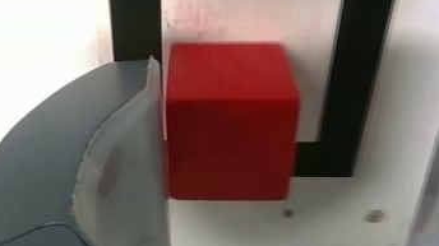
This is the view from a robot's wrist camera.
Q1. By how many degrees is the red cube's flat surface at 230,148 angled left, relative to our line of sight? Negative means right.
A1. -5

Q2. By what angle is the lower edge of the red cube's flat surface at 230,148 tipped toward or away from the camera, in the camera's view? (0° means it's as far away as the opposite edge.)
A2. 31 deg away

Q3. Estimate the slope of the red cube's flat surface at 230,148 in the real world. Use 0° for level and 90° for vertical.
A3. 6 deg

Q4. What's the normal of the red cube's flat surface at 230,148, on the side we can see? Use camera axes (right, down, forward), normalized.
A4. x=0.06, y=0.47, z=-0.88

